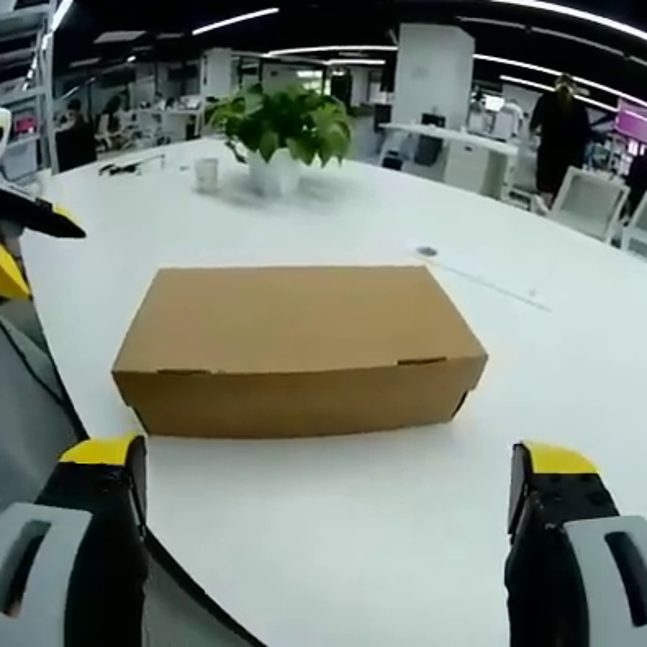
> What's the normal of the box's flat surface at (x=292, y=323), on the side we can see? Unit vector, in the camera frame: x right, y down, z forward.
(0.05, -0.79, -0.61)
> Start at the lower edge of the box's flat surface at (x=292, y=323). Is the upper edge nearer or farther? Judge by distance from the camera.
farther
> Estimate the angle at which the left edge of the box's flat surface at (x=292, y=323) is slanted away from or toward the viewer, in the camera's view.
0°
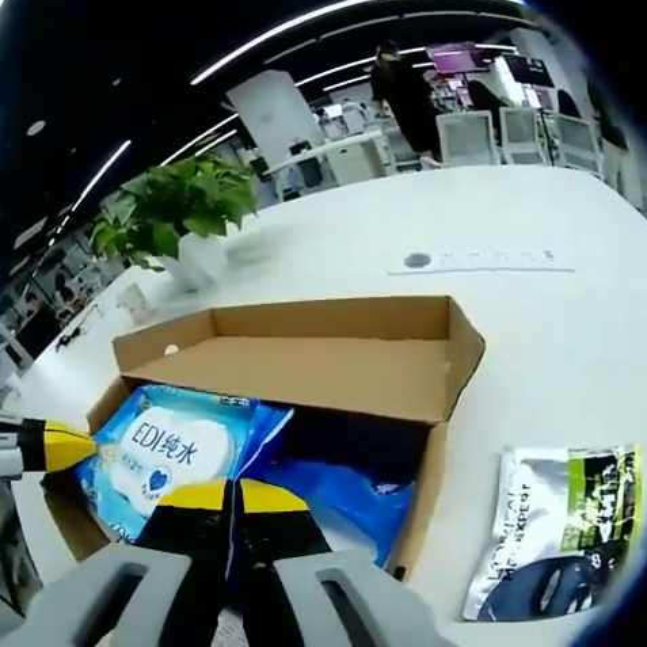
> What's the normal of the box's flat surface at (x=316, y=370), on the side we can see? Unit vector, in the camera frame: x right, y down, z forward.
(-0.10, -0.98, -0.17)
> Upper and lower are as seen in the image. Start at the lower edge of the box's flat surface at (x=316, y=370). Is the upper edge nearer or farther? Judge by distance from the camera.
farther
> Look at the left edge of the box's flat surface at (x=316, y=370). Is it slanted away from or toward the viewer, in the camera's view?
away
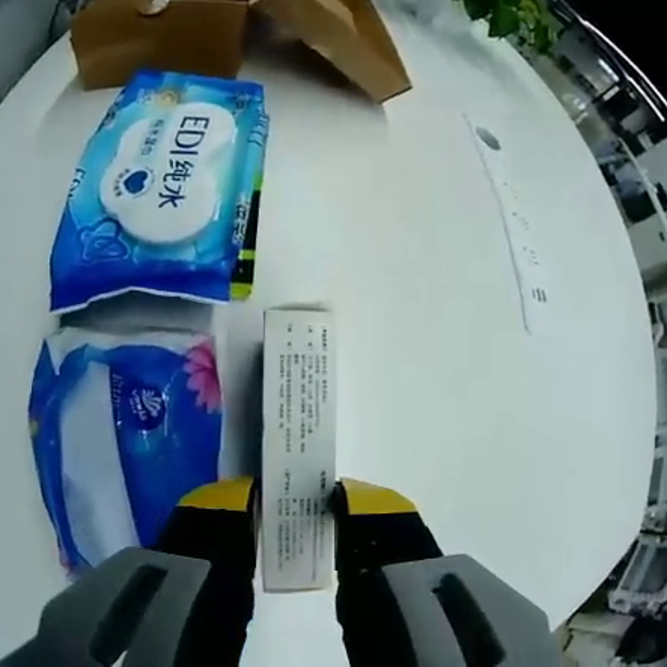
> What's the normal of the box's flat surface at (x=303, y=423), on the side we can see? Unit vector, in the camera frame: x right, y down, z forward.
(0.16, -0.23, -0.96)
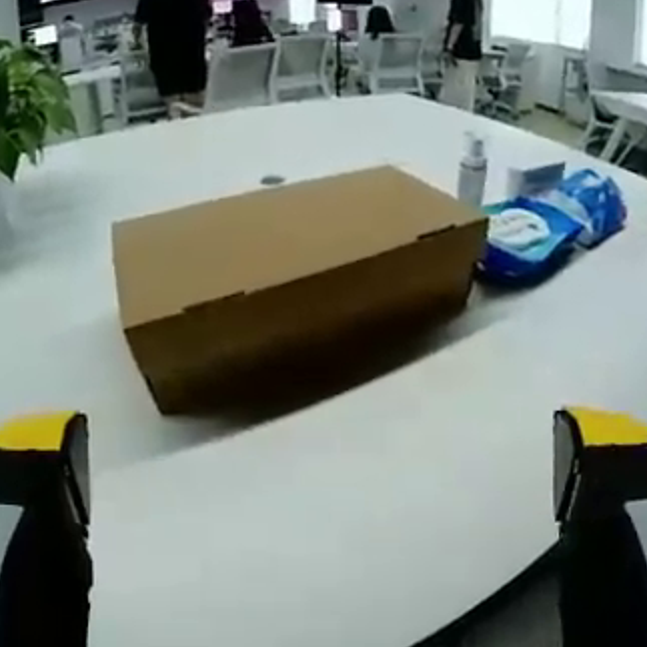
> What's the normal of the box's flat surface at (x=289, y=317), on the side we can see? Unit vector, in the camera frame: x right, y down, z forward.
(0.46, 0.61, -0.65)
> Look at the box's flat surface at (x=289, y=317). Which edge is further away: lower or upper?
lower
